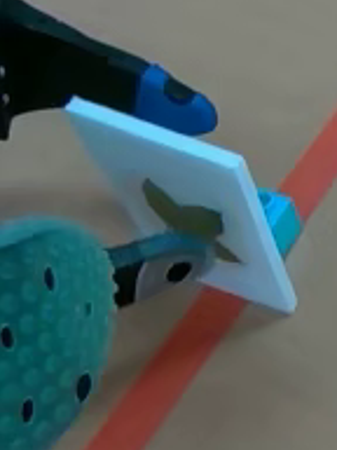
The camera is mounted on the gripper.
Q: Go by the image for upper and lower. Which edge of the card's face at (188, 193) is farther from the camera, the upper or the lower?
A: the lower edge
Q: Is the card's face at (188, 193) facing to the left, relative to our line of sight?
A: yes
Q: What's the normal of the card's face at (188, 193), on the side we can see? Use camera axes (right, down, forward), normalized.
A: [-0.53, 0.75, -0.39]
